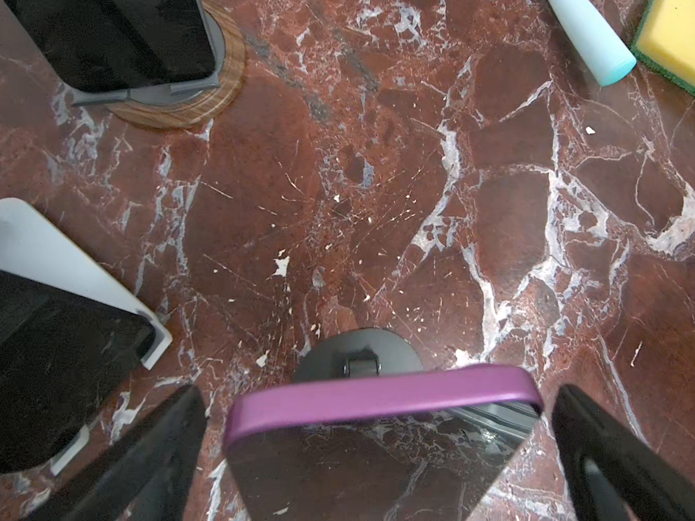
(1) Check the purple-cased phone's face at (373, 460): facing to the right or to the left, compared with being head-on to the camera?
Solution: Right.
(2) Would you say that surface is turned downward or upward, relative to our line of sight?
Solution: Down.
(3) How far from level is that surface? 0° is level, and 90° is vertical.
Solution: 48 degrees.
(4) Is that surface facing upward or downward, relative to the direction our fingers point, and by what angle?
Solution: Down by 9 degrees.
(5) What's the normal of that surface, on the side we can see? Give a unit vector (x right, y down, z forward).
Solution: x=0.07, y=0.69, z=-0.72
